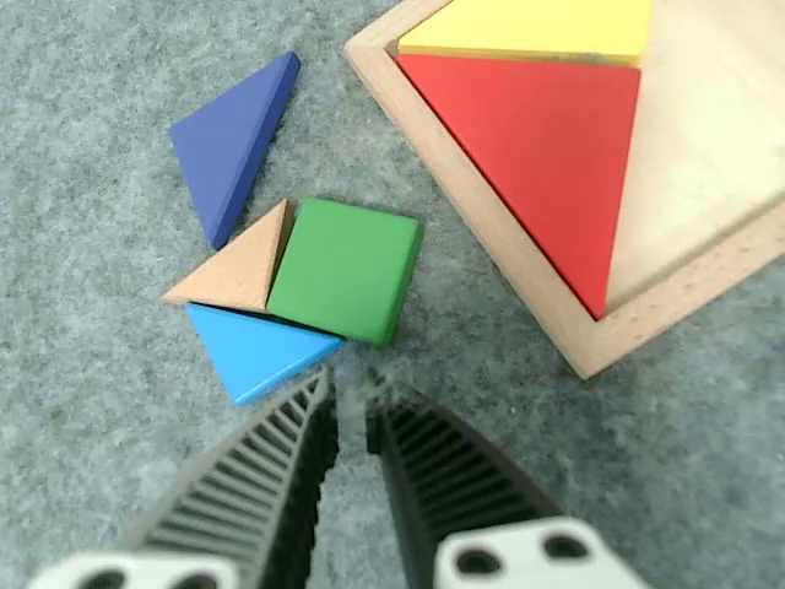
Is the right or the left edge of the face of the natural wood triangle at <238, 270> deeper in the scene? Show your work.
Normal (right, down, forward): x=-0.30, y=-0.29, z=-0.91
Result: The left edge

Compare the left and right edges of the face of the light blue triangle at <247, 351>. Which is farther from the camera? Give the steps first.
Normal (right, down, forward): x=-0.25, y=-0.25, z=-0.94
Result: The left edge

